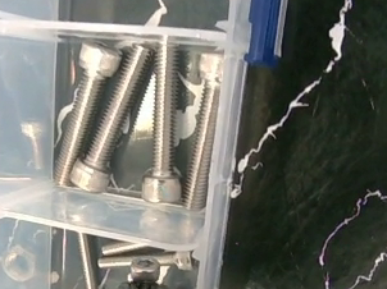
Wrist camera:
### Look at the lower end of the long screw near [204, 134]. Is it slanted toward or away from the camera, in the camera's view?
away from the camera

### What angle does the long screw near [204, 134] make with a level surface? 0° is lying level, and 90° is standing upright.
1°

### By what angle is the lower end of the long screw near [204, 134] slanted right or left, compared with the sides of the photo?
left by 8°

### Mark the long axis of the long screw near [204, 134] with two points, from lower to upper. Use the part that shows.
[193, 210] and [216, 54]

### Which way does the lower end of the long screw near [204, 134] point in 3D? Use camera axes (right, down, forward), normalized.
[-0.13, 0.98, 0.16]

